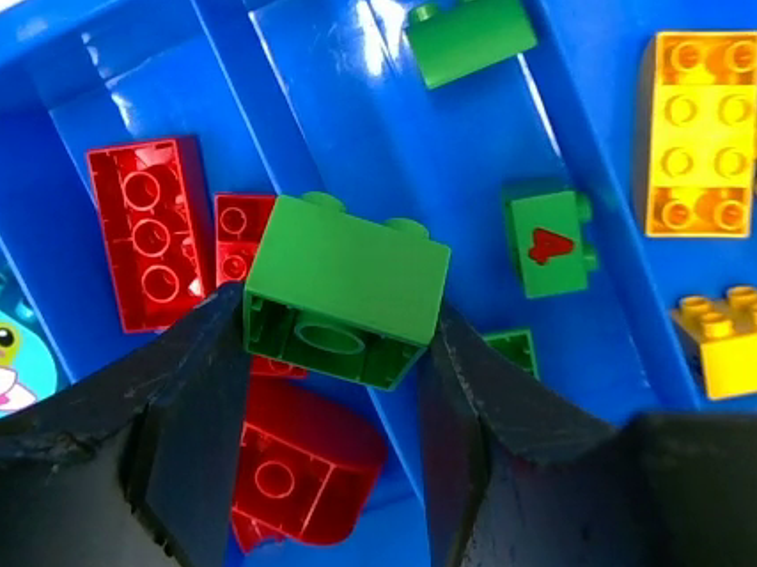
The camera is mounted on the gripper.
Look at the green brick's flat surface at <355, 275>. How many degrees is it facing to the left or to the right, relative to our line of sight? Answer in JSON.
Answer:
{"direction": "right", "degrees": 5}
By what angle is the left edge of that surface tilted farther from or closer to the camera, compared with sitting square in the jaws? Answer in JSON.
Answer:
{"direction": "closer", "degrees": 5}
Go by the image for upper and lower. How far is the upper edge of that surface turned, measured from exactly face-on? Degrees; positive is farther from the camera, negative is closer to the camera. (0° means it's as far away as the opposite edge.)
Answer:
24
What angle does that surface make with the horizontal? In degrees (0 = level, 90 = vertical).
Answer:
41°.
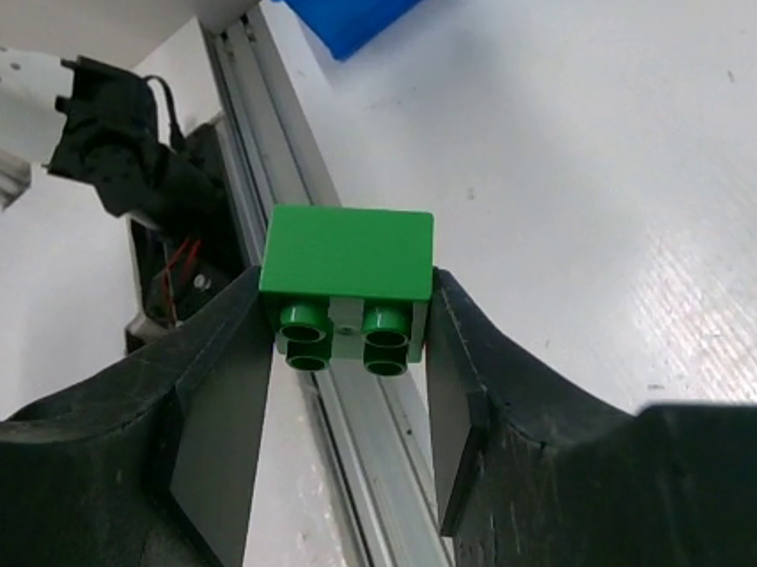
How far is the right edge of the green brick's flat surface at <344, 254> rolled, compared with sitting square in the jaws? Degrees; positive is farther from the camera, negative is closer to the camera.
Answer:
-1
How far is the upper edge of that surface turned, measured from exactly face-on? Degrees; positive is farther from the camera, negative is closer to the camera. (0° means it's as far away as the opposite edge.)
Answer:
21
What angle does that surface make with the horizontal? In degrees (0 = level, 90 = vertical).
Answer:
33°.
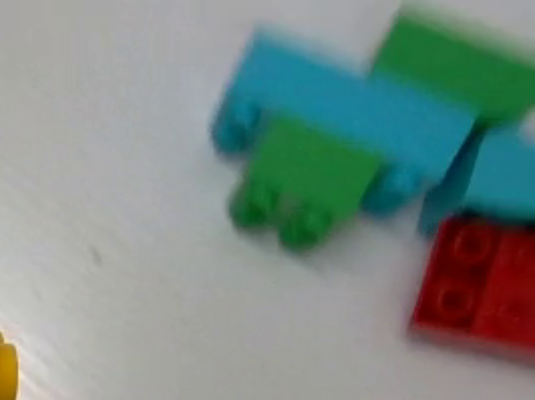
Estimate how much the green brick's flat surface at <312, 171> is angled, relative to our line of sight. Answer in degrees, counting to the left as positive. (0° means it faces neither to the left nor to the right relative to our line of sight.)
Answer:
-12
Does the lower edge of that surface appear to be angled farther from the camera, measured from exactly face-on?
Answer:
No.
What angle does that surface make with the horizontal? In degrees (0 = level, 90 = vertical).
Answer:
5°.
